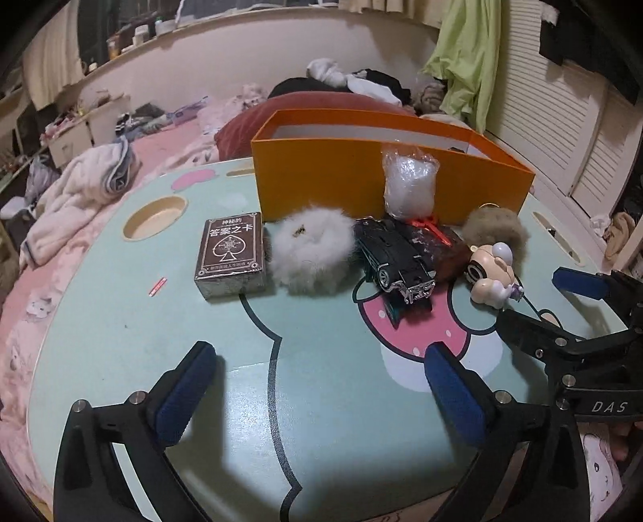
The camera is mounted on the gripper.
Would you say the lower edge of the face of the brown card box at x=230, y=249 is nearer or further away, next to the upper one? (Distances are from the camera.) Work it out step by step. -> Normal (right, down, forward): [0.01, -0.68, -0.73]
Result: nearer
